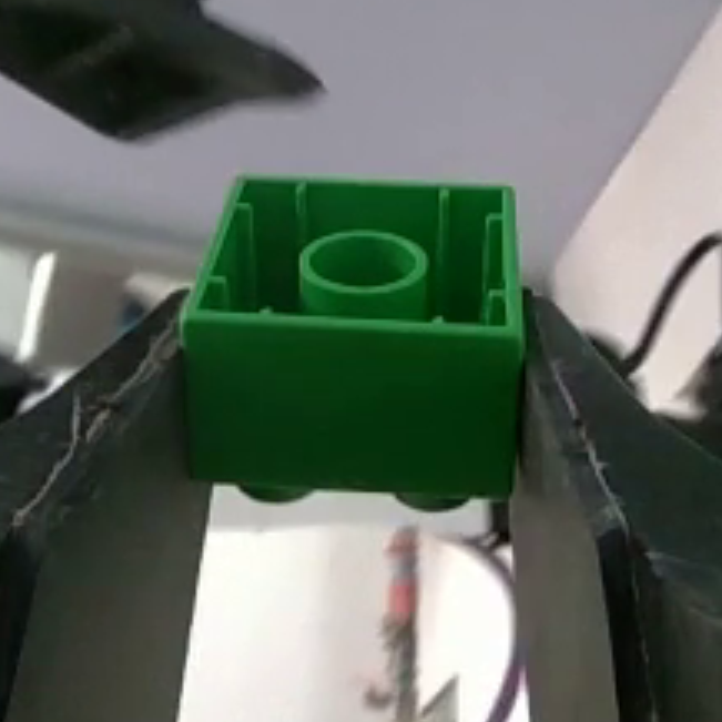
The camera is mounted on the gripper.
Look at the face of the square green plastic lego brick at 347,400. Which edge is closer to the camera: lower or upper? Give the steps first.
Normal (right, down, forward): (-0.08, 0.56, -0.82)
Result: the upper edge
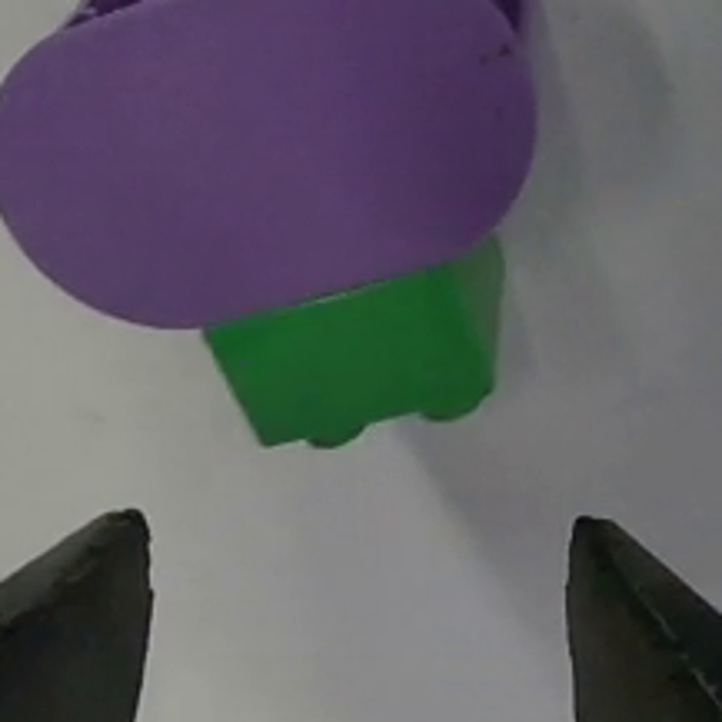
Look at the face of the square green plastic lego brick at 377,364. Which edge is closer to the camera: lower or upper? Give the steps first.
Normal (right, down, forward): (-0.09, 0.60, -0.79)
Result: the upper edge
